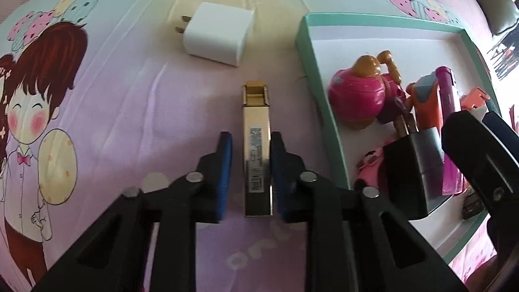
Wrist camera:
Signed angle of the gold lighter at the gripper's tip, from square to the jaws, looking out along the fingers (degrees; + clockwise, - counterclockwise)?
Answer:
-2
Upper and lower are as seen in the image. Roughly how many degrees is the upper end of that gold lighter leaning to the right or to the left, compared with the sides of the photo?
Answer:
2° left
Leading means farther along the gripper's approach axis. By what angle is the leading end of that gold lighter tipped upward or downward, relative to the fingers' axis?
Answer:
49° up
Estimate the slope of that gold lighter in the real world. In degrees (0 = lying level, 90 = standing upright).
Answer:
1°
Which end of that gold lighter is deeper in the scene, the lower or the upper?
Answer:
upper
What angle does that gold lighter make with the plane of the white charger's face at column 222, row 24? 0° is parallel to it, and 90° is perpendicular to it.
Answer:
1°
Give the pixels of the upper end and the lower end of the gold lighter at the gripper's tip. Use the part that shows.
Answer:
column 254, row 80 and column 259, row 216
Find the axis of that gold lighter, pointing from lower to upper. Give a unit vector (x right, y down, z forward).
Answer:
x=-0.04, y=-0.99, z=0.15
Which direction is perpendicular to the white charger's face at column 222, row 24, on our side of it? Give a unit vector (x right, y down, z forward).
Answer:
x=0.10, y=-0.13, z=-0.99
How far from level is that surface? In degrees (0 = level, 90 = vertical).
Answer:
2°
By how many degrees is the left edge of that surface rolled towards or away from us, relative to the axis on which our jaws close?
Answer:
2° towards
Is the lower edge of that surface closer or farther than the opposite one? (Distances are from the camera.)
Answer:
closer
